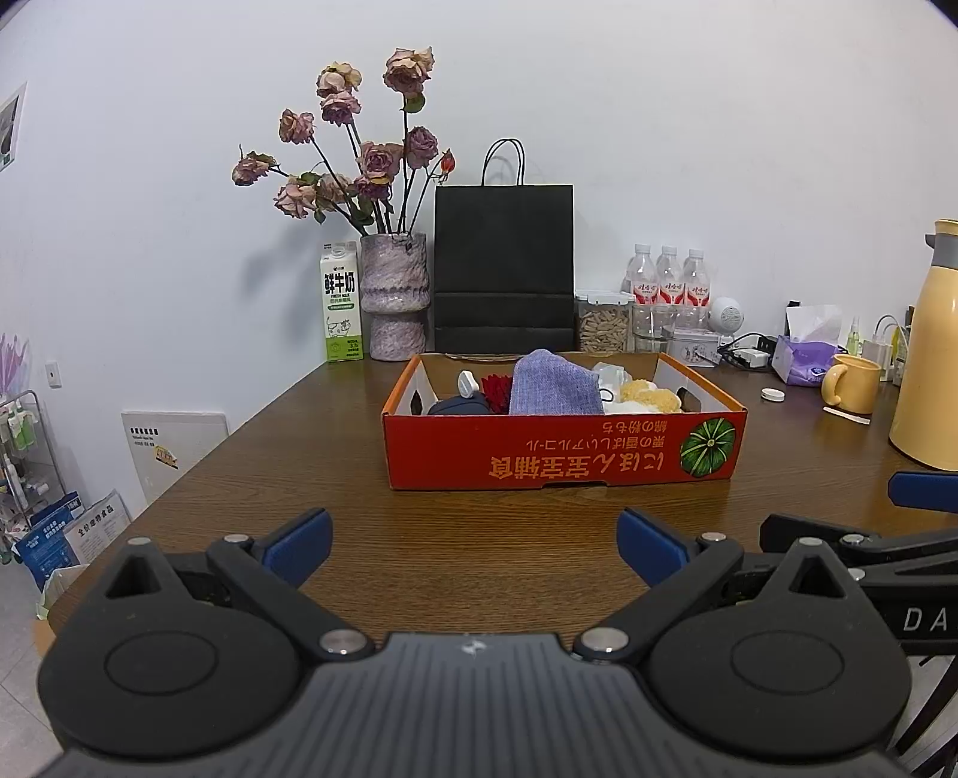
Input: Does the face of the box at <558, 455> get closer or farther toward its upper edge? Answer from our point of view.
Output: closer
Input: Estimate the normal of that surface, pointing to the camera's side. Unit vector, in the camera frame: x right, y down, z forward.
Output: x=0.00, y=0.36, z=-0.93
